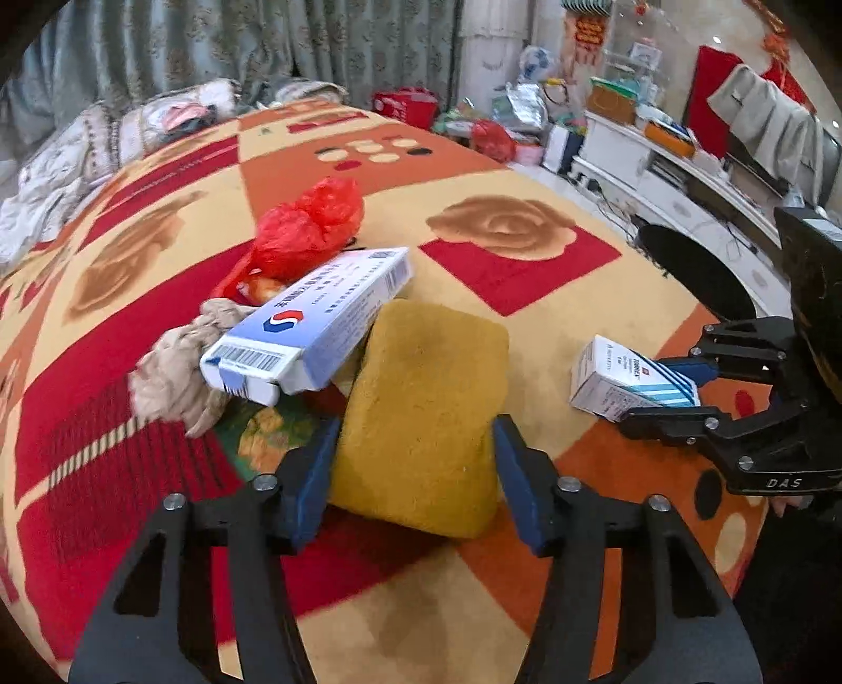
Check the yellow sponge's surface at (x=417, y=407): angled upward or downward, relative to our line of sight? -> Upward
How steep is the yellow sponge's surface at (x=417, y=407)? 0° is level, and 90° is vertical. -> 8°
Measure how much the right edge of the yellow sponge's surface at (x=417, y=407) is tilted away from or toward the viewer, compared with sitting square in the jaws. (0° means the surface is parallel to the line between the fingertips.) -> Away from the viewer by 9°
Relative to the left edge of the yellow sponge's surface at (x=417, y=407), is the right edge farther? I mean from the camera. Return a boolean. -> True
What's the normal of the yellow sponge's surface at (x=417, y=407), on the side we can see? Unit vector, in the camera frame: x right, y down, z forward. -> [0.18, -0.57, -0.80]
